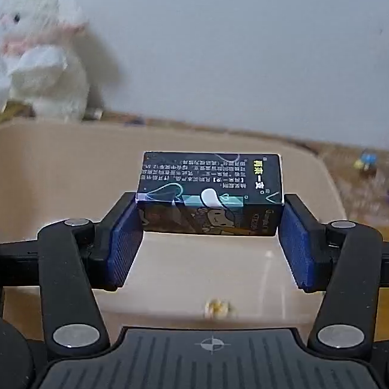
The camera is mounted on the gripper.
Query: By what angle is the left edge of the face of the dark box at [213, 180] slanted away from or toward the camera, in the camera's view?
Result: 2° toward the camera
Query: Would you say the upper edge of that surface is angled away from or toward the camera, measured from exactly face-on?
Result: away from the camera
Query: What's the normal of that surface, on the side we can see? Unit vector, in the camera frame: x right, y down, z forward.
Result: [0.00, -0.59, -0.81]
